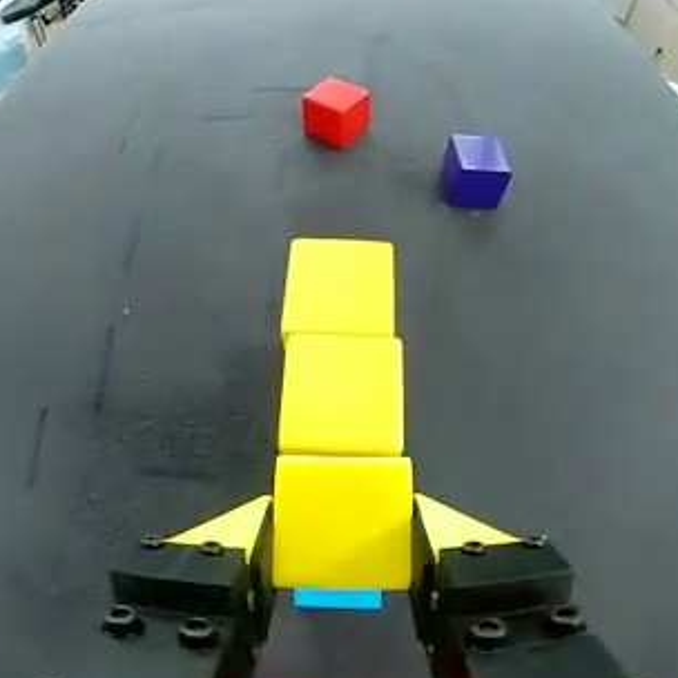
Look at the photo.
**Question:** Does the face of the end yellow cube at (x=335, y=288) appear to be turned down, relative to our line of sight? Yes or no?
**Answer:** No

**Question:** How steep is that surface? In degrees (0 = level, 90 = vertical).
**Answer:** 1°

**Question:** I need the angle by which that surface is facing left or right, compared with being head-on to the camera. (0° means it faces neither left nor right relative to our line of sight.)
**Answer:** 0°

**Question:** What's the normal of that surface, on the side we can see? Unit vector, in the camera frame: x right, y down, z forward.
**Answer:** [0.01, -0.41, -0.91]

